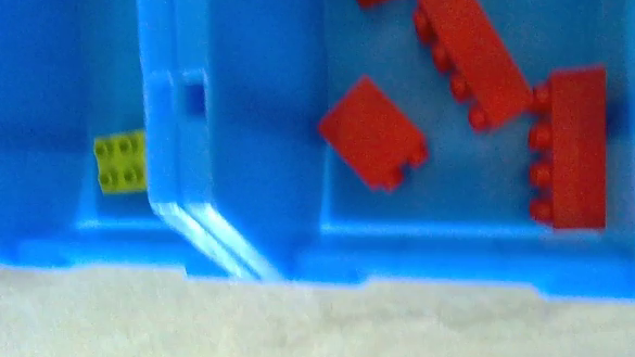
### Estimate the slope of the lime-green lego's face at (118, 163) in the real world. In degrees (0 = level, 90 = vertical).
3°.

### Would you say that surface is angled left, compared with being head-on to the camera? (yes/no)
Yes.

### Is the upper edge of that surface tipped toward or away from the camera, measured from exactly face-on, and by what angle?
4° away.

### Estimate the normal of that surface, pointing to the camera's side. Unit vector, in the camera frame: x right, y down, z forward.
[-0.32, -0.04, -0.95]

